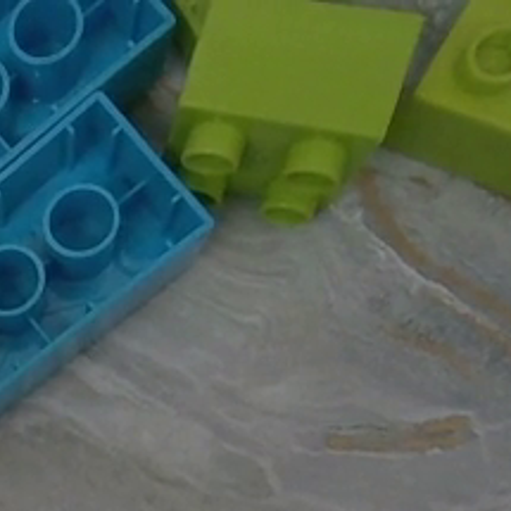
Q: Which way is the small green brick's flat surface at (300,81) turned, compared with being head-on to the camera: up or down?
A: Up.
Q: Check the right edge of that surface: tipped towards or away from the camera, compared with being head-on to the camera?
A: Away.
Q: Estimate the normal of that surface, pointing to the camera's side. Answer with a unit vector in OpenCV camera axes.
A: (0.17, -0.23, -0.96)
